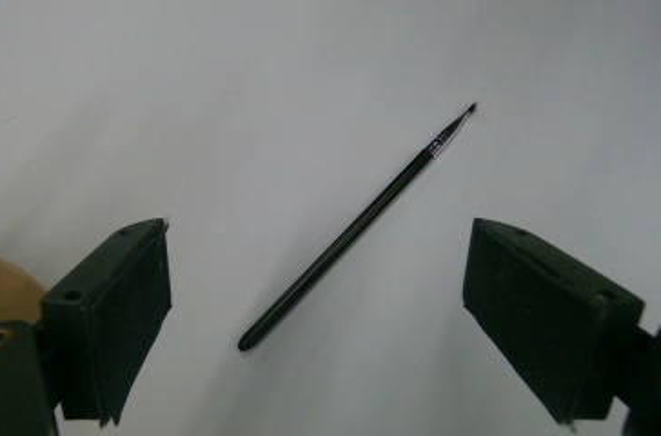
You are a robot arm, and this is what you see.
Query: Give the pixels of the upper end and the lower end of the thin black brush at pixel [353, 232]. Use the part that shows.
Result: [474, 104] and [240, 349]
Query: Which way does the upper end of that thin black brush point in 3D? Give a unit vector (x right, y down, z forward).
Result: x=0.67, y=-0.68, z=0.30
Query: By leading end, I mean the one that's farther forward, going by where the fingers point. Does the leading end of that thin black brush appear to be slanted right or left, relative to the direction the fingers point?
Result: right
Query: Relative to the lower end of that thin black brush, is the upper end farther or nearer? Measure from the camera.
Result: farther
